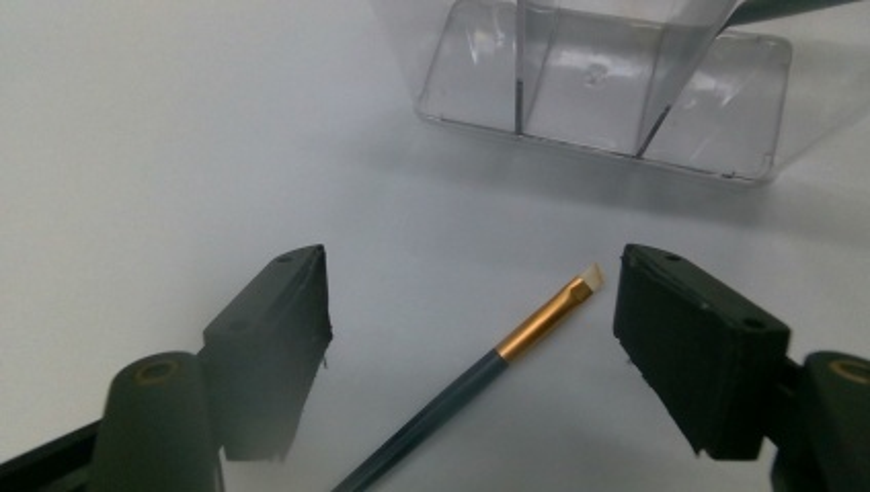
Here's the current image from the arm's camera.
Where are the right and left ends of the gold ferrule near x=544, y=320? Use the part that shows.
x=586, y=283 and x=502, y=357
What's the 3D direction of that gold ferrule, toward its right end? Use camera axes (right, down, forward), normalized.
x=0.76, y=-0.65, z=0.05
